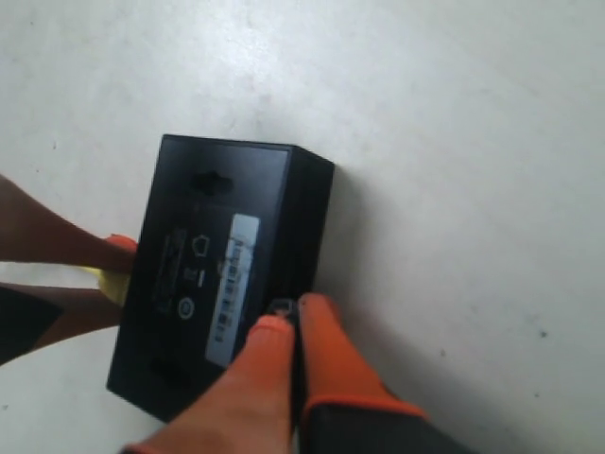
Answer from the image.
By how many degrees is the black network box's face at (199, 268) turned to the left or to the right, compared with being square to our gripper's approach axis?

Left by 36 degrees.

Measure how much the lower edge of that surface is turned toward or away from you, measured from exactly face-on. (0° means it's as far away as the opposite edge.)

Toward by 1 degree.

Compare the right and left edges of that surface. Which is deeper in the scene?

Left.

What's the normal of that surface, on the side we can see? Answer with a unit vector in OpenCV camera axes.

[-0.52, -0.08, -0.85]

